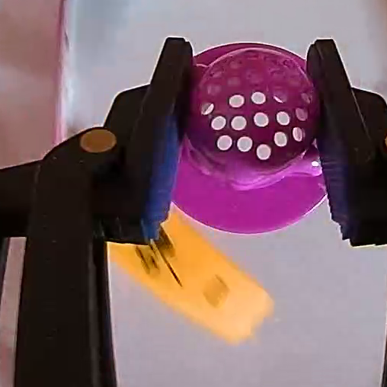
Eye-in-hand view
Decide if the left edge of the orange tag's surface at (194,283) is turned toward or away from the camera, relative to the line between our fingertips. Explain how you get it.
Normal (right, down, forward): x=0.15, y=-0.01, z=-0.99
Line between the fingertips: x=1.00, y=0.03, z=-0.09
Result: toward

